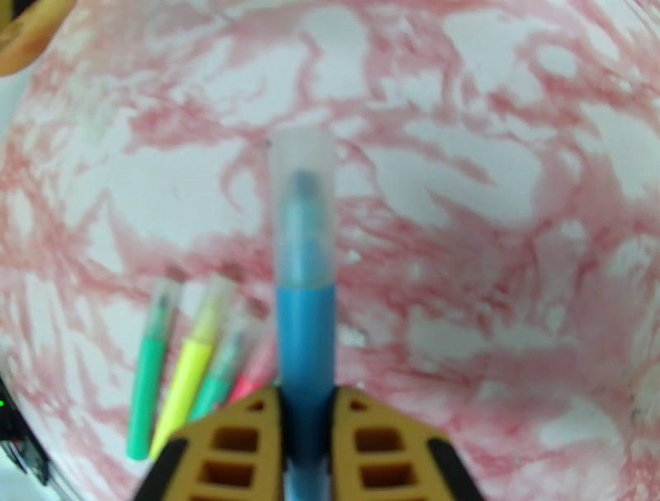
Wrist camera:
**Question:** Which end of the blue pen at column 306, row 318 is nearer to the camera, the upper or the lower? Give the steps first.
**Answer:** Ends: upper column 306, row 128; lower column 307, row 500
Axis, lower to upper (right, down, forward): x=0.00, y=-0.99, z=-0.10
Result: The upper end

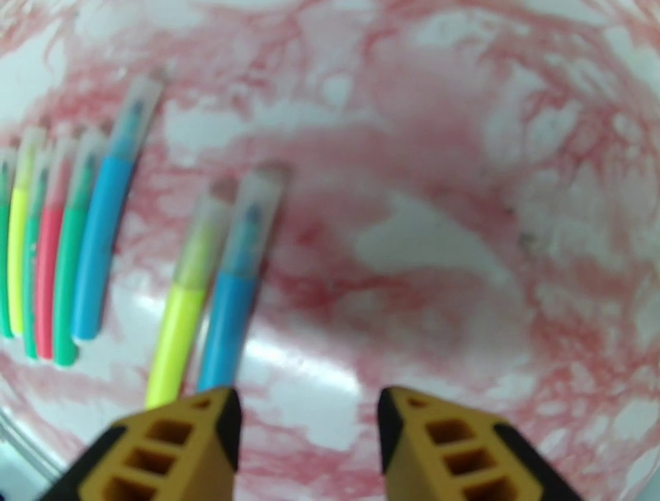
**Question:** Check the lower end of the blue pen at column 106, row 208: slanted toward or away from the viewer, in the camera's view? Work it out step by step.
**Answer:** Ends: lower column 84, row 343; upper column 150, row 78
Axis, upper to lower (right, down, forward): x=-0.37, y=0.92, z=0.14
Result: Away from the viewer

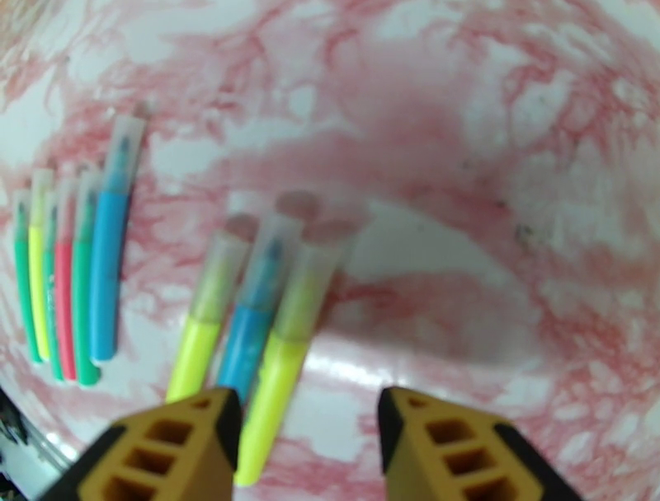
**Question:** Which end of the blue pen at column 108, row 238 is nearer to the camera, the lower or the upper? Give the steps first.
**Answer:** Ends: upper column 132, row 116; lower column 103, row 362
Axis, lower to upper (right, down, forward): x=0.26, y=-0.95, z=-0.17
Result: The upper end

